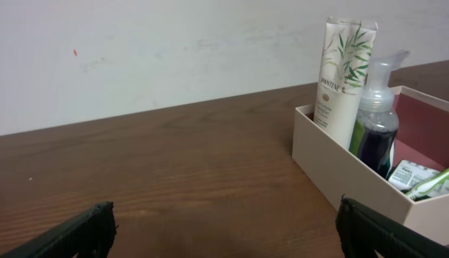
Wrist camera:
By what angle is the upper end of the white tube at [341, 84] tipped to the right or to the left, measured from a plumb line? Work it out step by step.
Ends: upper [352, 16]; lower [330, 146]
Axis, lower to upper (right, down, forward): [-0.05, -0.90, -0.42]
Up: [-0.09, -0.86, -0.51]
Result: 0°

